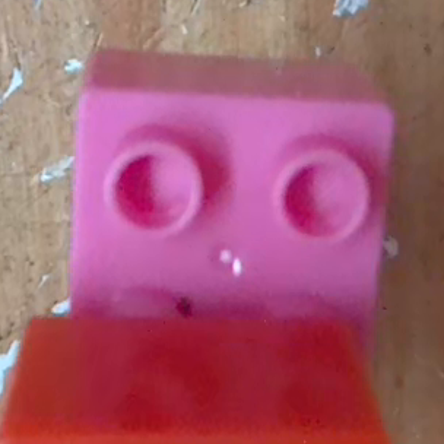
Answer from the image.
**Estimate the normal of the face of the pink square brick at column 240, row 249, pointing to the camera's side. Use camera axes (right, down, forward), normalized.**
[0.06, 0.24, -0.97]

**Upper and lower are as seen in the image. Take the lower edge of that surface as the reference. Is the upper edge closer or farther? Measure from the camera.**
closer

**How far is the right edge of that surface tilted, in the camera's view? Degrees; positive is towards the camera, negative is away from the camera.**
-4

